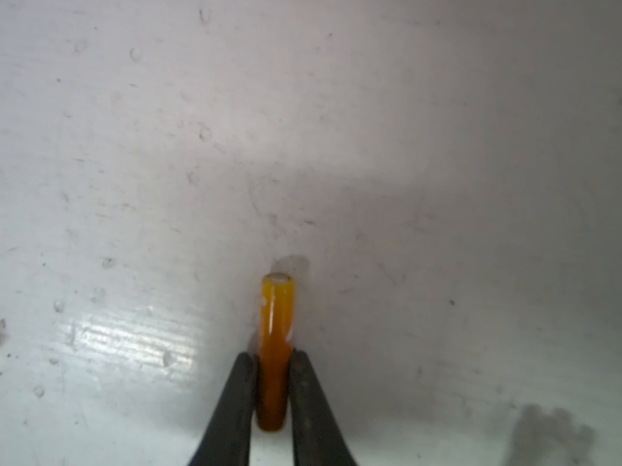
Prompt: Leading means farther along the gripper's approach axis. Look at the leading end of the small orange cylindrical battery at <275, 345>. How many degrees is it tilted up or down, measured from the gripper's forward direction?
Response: 68 degrees up

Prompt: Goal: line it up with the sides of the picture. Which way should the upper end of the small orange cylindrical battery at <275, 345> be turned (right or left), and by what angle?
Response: turn it 3 degrees left

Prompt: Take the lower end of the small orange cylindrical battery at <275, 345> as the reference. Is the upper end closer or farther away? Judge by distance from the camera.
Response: closer

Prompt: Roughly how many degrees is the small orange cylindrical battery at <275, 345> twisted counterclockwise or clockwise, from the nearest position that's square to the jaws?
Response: 4 degrees clockwise

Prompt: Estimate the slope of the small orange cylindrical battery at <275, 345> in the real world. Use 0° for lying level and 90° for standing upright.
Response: 1 degree

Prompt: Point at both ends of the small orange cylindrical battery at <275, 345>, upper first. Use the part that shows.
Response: <279, 273> and <270, 432>

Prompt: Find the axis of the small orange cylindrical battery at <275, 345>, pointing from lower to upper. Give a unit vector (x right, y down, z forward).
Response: x=0.08, y=-0.98, z=-0.19

